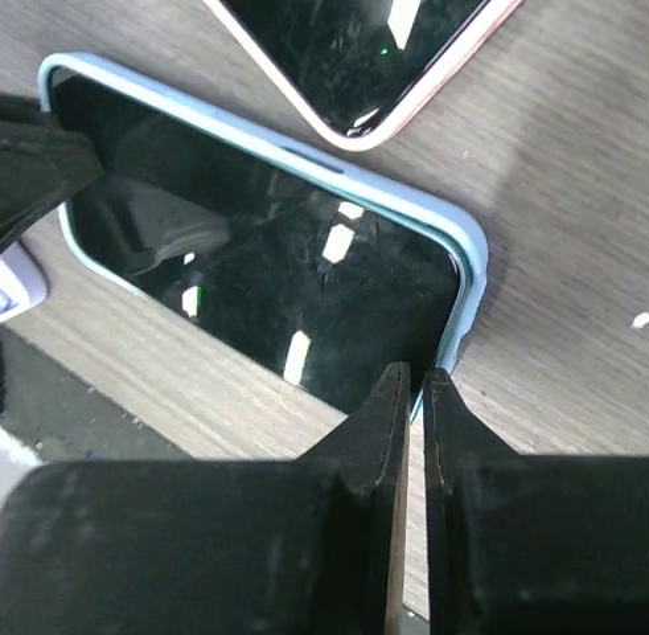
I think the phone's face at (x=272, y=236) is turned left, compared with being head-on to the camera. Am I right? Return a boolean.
true
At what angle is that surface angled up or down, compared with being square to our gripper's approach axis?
up by 19 degrees
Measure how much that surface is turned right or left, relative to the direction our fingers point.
left by 25 degrees
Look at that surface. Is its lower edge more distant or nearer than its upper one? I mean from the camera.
more distant
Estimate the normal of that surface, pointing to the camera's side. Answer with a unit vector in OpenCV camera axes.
[-0.54, 0.48, -0.69]
